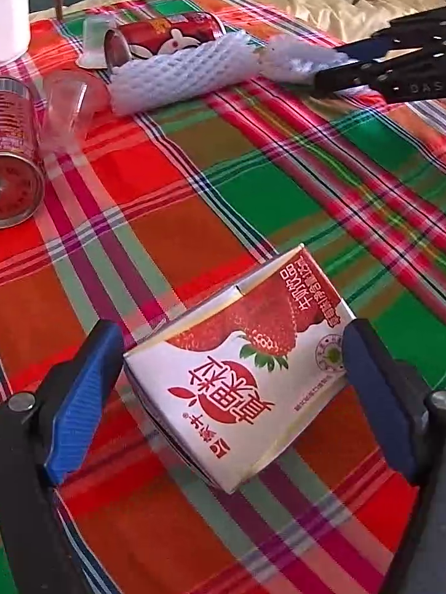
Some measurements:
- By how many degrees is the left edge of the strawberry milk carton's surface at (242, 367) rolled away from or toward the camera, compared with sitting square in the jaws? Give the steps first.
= Normal (right, down, forward): (0.27, -0.39, -0.88)
Line between the fingertips: (1.00, 0.01, -0.02)
Result: Toward the camera by 17°
